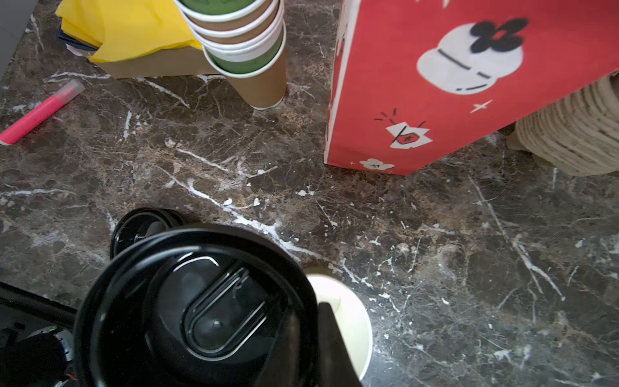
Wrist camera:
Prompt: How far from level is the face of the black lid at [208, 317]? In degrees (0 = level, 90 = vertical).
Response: 13 deg

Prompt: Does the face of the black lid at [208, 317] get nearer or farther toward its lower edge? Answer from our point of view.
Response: Farther

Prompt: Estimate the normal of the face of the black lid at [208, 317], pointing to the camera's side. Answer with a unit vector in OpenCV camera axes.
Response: (0.00, 0.09, -1.00)

